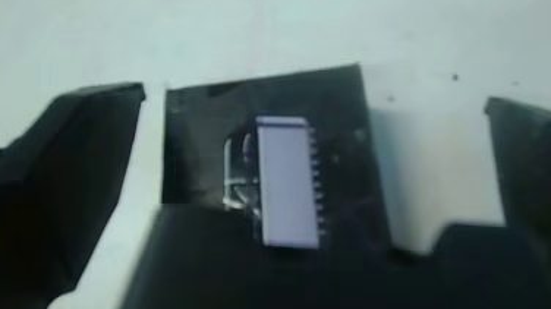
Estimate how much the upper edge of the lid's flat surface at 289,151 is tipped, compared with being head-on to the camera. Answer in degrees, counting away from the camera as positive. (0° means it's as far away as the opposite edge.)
22
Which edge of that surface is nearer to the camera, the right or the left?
right
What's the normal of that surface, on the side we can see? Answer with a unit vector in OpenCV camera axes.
x=-0.23, y=-0.37, z=-0.90
